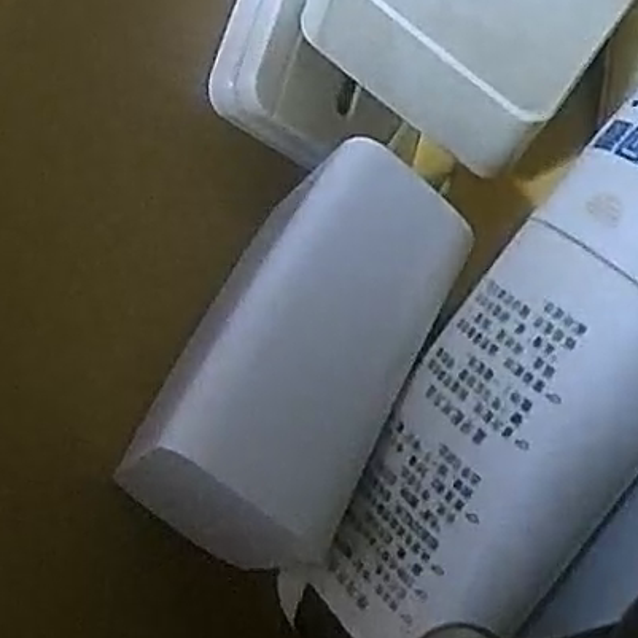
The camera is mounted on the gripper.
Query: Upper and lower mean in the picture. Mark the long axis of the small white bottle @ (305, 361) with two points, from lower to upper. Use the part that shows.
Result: (209, 556) and (417, 172)
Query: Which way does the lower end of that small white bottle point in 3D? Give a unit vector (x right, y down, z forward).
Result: [-0.49, 0.78, -0.39]
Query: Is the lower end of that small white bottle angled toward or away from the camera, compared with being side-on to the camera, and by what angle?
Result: toward the camera by 21°
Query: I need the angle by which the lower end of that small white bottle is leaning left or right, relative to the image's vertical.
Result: left by 28°
